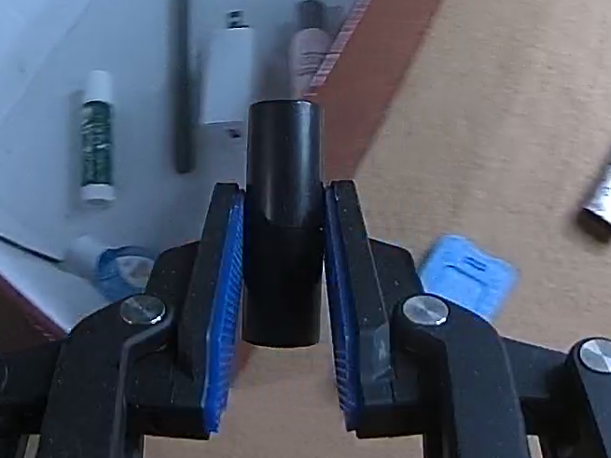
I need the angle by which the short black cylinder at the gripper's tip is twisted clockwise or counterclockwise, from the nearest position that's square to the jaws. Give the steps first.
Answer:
Ends: upper (x=285, y=99); lower (x=281, y=348)
Axis, lower to upper (right, down, forward): [0.01, -0.99, -0.11]
Fingers: [-0.04, -0.54, 0.84]
Result: clockwise by 1 deg
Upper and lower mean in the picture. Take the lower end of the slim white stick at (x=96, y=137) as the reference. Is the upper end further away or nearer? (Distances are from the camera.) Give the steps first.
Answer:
Ends: upper (x=96, y=71); lower (x=98, y=203)
Axis, lower to upper (right, down, forward): [-0.16, -0.96, 0.21]
Result: further away
